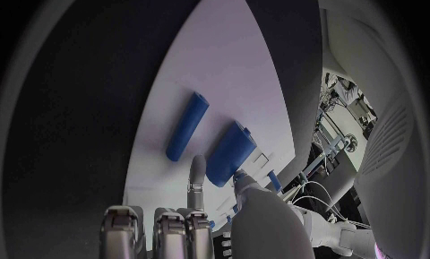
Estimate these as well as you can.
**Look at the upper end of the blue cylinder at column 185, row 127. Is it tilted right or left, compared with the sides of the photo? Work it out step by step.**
Ends: upper column 203, row 96; lower column 170, row 159
Result: Right

